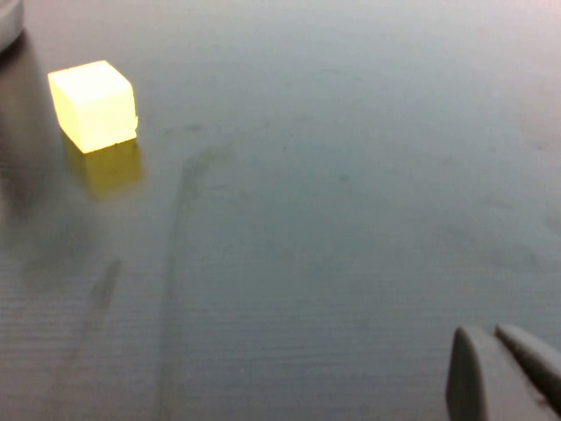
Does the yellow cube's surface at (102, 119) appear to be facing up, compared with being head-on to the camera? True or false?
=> False
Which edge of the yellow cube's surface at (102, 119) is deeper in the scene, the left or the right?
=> The right edge
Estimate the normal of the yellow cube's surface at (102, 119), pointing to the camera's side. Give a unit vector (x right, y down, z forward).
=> [0.60, 0.56, -0.57]
